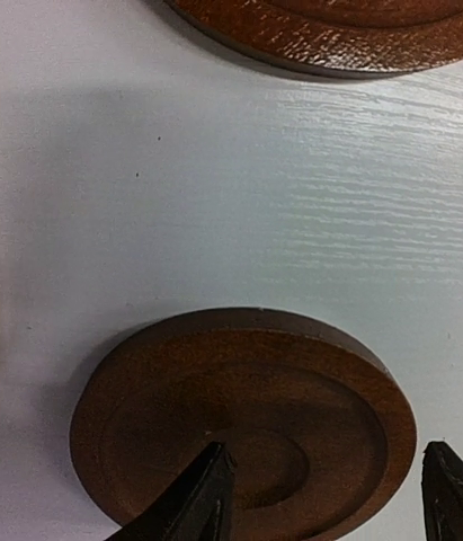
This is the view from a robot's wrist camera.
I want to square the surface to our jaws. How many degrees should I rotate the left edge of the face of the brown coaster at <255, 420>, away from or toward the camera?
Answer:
turn it 12 degrees away from the camera
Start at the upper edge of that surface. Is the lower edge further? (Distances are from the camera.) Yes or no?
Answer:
yes
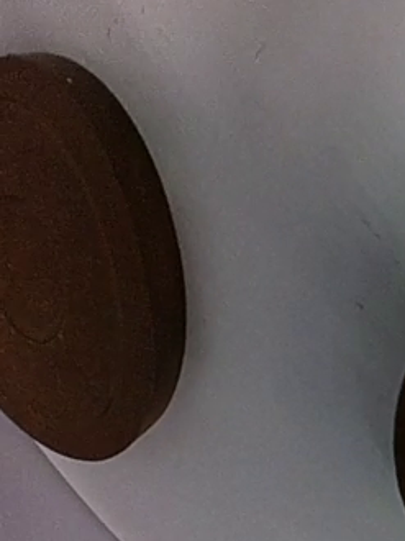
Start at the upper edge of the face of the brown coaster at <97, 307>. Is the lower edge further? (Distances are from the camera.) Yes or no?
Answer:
yes
